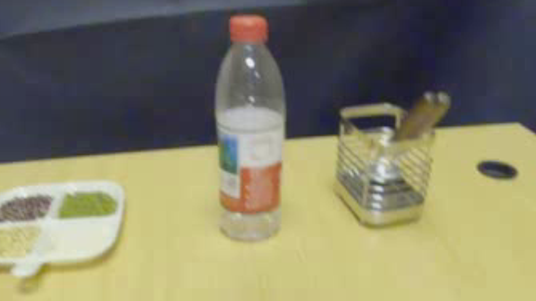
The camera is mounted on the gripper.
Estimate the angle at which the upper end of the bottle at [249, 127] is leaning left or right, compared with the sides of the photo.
1 degree left
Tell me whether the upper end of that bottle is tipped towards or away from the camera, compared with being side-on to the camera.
towards
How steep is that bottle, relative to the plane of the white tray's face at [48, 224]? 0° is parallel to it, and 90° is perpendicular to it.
82 degrees
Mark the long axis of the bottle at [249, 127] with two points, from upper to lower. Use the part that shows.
[244, 15] and [249, 240]
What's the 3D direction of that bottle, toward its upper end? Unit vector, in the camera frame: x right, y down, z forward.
[0.01, -0.95, -0.30]
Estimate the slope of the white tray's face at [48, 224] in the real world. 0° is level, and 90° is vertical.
0 degrees
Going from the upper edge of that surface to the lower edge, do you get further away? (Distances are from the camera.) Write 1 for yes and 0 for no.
0
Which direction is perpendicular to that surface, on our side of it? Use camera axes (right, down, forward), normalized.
[-0.03, -0.90, -0.43]
